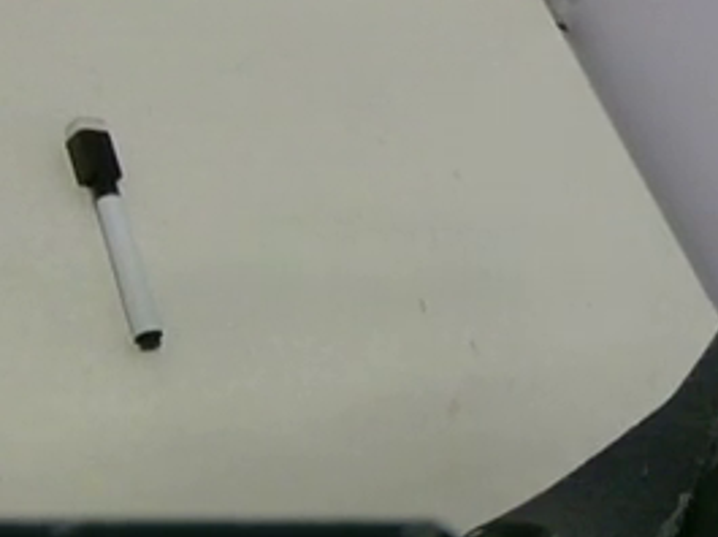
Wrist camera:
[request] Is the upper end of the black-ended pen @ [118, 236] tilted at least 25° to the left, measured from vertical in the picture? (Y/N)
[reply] N
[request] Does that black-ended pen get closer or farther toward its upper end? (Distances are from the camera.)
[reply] farther
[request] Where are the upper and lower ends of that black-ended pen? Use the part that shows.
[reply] [83, 119] and [151, 349]
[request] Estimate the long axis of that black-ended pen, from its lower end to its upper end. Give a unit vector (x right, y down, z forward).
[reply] [-0.29, -0.88, 0.38]
